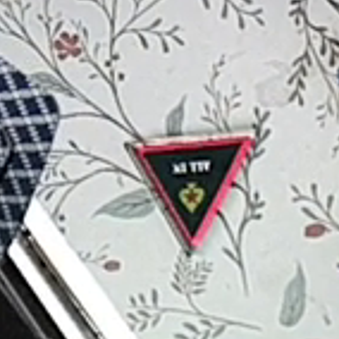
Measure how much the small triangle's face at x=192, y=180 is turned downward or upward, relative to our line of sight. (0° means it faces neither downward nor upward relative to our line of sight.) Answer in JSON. {"direction": "down", "degrees": 3}
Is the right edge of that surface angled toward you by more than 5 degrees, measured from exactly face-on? yes
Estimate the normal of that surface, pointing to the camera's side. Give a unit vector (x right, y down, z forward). [-0.28, 0.03, -0.96]
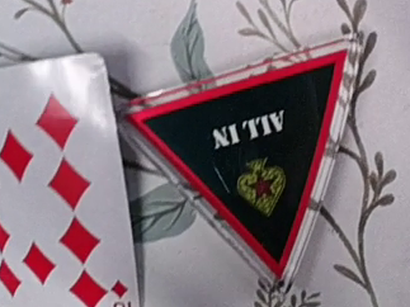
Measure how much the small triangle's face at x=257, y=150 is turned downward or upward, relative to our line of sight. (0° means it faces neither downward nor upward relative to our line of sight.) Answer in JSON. {"direction": "down", "degrees": 8}
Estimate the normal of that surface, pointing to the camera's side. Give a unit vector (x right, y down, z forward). [-0.15, 0.14, -0.98]
